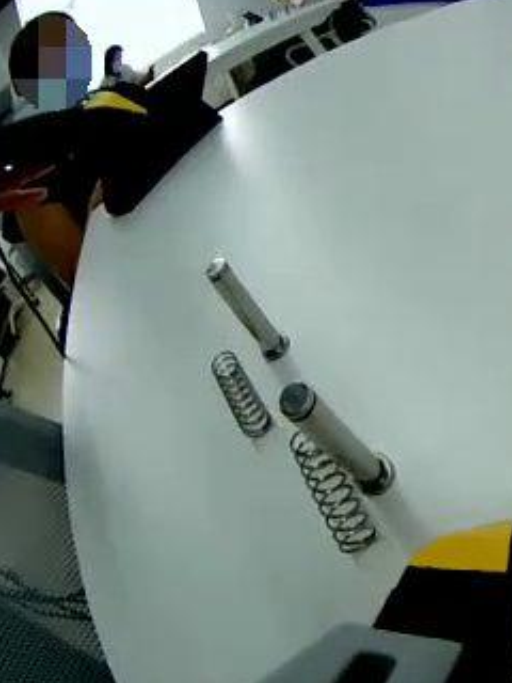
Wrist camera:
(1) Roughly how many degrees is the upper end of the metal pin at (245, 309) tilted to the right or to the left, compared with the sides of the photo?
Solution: to the left by 38 degrees
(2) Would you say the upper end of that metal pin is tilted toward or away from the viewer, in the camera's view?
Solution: toward the viewer
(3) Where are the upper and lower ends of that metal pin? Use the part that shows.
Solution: (211, 262) and (281, 354)
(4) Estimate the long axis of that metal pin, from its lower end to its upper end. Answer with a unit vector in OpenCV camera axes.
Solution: (-0.54, -0.59, -0.60)
